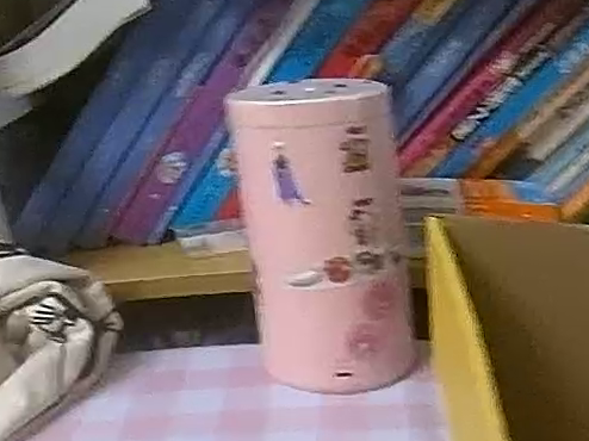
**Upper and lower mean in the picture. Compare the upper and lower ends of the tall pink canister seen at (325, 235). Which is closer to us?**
upper

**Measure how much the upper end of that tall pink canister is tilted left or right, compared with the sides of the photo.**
7 degrees left

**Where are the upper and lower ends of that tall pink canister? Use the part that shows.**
(303, 80) and (341, 392)

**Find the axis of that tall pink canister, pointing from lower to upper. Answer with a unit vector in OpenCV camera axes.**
x=-0.11, y=-0.95, z=-0.28

